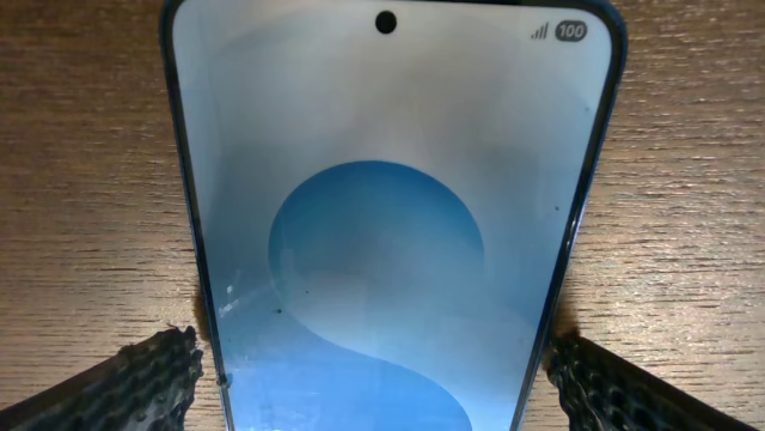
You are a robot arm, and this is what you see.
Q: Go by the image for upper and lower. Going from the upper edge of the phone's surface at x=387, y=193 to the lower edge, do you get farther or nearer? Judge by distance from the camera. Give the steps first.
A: Normal (right, down, forward): [-0.04, 0.39, -0.92]
Result: farther
